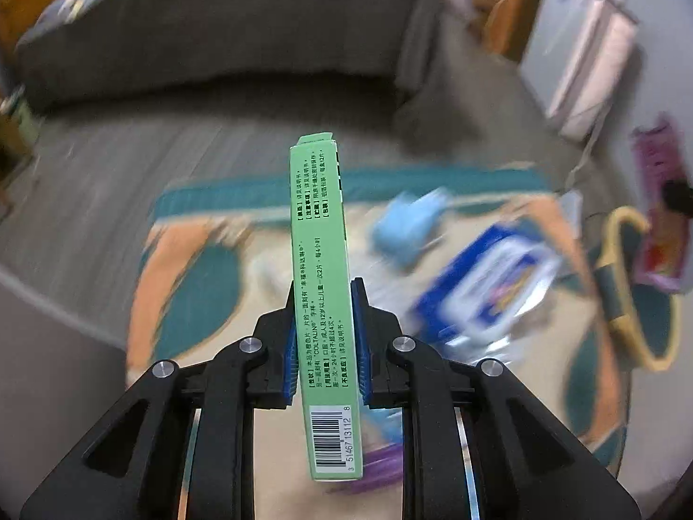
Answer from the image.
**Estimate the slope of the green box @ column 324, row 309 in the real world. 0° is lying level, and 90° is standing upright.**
13°

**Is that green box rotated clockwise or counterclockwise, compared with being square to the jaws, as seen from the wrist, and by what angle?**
counterclockwise by 5°

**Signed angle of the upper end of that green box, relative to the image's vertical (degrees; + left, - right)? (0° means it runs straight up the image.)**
4

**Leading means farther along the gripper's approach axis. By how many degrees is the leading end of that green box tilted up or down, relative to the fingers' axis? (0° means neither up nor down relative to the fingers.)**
up by 54°

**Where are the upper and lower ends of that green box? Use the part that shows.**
column 313, row 133 and column 337, row 480

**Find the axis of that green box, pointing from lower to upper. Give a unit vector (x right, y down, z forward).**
[-0.09, -0.97, 0.21]

